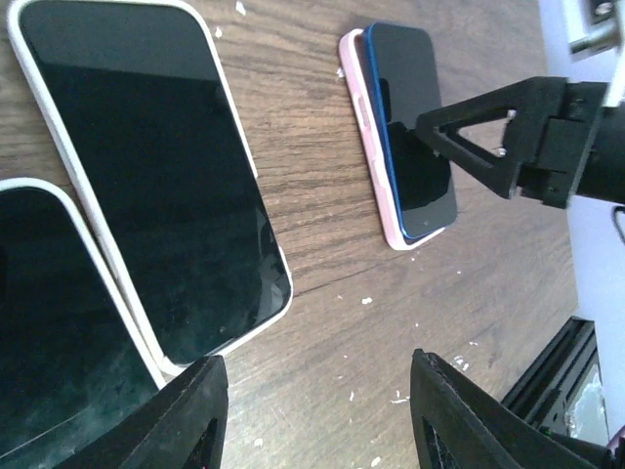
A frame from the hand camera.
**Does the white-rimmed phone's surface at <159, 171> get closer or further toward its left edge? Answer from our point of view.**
Closer

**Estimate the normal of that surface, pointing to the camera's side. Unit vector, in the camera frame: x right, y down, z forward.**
[0.66, -0.08, -0.75]

